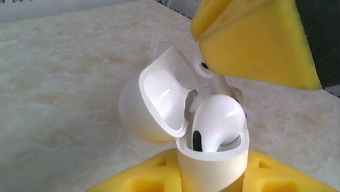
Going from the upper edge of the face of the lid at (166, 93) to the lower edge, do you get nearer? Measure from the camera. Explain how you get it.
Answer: Normal (right, down, forward): (0.77, -0.46, -0.43)
Result: Yes.
